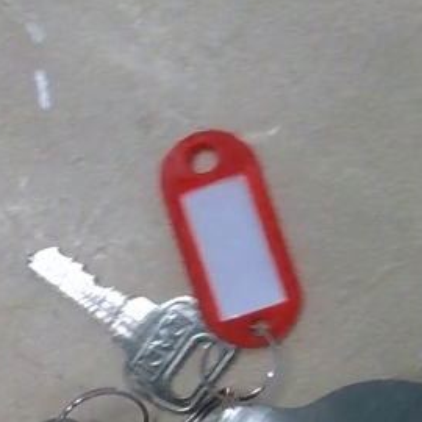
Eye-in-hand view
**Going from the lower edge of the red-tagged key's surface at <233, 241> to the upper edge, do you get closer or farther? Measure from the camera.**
Farther.

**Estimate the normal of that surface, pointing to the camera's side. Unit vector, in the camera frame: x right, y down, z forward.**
x=-0.08, y=-0.20, z=-0.98

